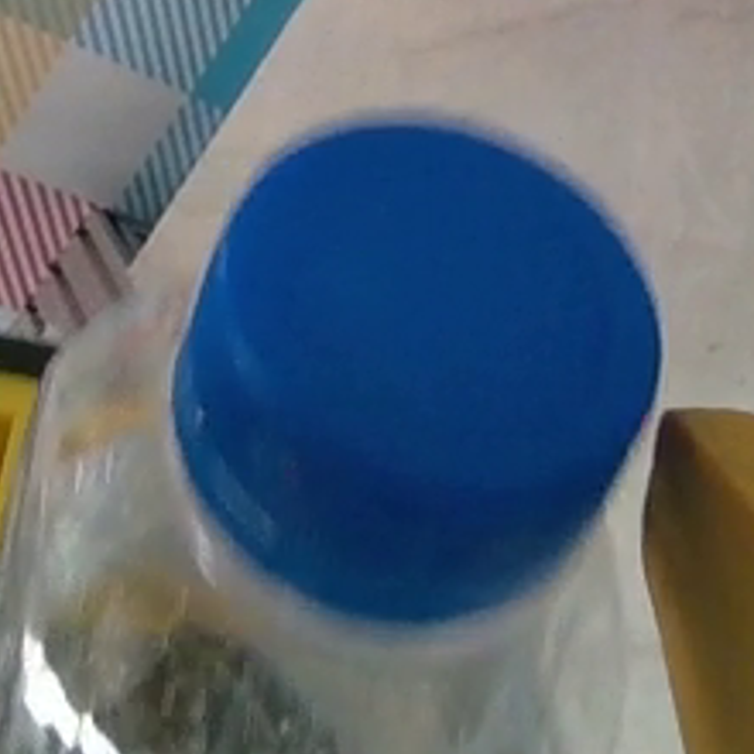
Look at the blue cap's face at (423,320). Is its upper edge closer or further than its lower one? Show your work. Normal (right, down, forward): [0.12, -0.40, -0.91]
Result: Further
